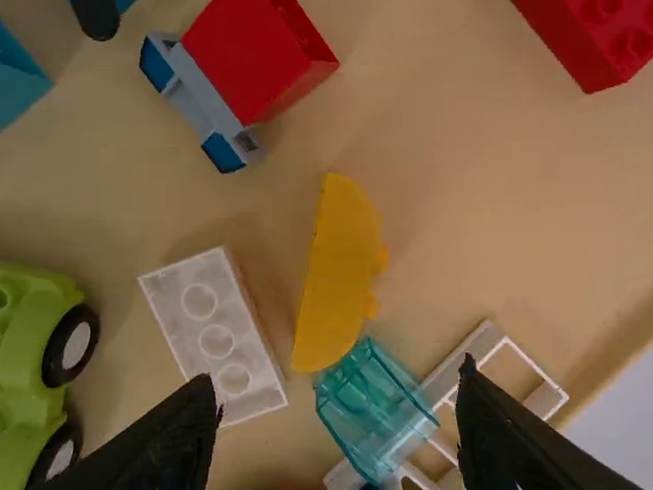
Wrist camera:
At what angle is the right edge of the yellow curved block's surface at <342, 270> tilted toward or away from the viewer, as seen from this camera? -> away from the viewer by 7°
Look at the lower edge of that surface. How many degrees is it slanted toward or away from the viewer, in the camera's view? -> away from the viewer by 10°
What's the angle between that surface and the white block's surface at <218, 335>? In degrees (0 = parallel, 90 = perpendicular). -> 1°
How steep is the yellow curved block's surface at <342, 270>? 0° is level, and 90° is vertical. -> 5°
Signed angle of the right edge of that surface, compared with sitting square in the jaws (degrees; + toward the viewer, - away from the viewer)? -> -6
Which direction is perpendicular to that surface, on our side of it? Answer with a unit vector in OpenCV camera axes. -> (0.08, 0.10, -0.99)
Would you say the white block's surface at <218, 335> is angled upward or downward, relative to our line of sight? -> downward
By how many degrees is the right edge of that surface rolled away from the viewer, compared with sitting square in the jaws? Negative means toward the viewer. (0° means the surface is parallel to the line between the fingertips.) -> 6
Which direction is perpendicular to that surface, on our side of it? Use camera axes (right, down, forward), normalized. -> (0.08, 0.09, -0.99)
